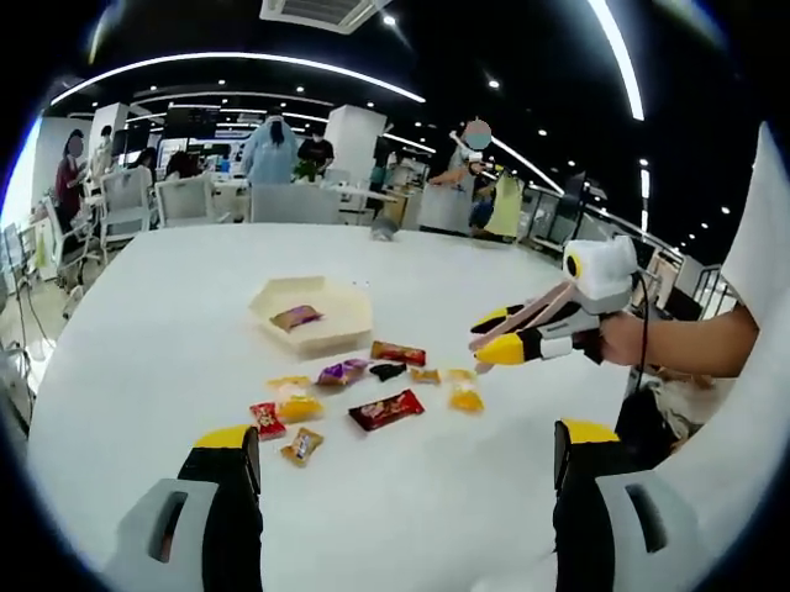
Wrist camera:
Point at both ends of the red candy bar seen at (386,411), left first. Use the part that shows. (352,422) and (419,398)
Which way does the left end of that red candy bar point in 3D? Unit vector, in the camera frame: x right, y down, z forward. [-0.78, 0.05, -0.62]
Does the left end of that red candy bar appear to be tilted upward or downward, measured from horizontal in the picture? Downward
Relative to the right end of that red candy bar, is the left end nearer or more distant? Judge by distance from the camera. Nearer
